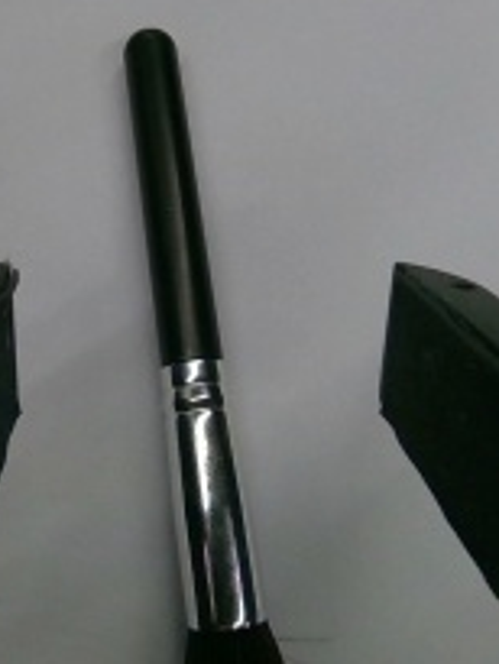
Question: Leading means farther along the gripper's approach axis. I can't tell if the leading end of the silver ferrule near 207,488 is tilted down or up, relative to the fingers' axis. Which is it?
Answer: Up

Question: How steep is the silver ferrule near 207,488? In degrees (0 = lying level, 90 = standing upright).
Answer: 0°

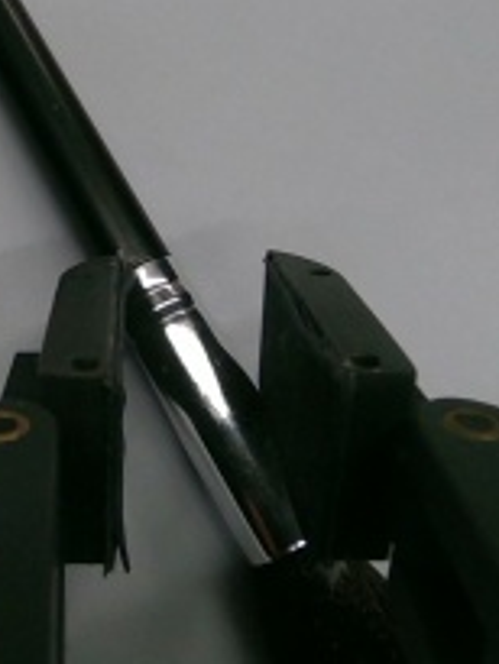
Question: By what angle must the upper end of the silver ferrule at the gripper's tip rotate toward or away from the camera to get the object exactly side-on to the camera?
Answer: Turn it toward the camera by 2°

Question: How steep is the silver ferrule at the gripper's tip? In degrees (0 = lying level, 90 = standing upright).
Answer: 1°

